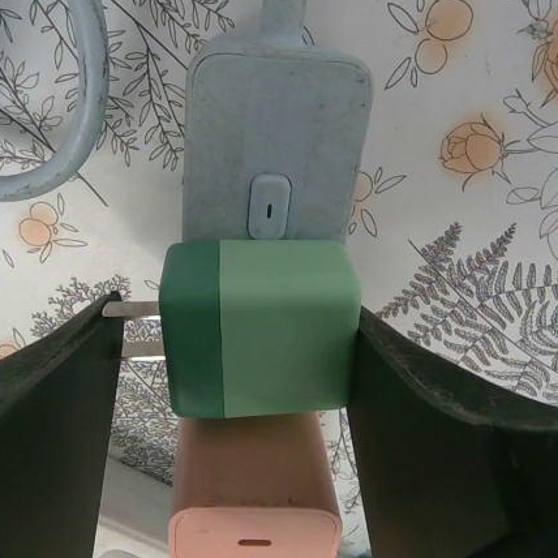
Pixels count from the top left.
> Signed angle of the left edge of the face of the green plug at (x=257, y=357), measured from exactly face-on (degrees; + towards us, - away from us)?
3
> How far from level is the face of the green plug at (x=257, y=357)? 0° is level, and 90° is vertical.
6°
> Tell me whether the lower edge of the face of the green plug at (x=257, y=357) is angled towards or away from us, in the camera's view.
away
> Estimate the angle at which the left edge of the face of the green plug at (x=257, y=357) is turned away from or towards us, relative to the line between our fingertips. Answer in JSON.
{"direction": "towards", "degrees": 1}
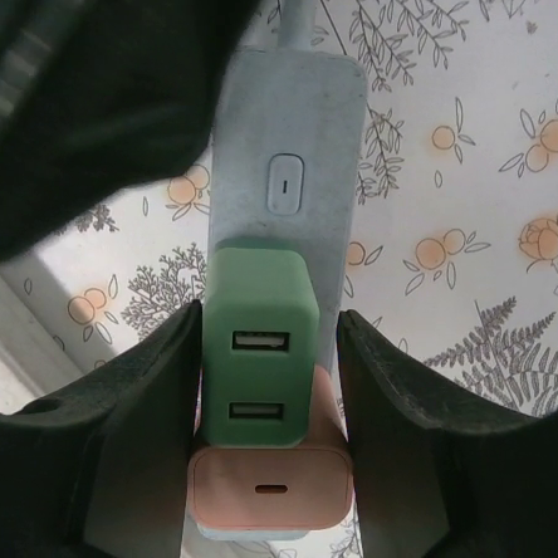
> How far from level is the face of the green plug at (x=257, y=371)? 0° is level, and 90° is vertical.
4°
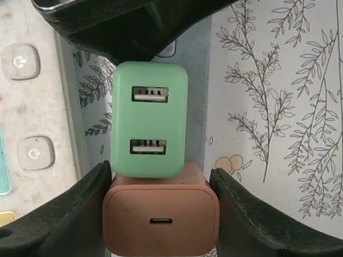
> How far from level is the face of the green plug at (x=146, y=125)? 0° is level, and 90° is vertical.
2°
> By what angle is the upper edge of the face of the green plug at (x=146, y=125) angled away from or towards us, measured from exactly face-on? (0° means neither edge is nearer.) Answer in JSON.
{"direction": "towards", "degrees": 6}
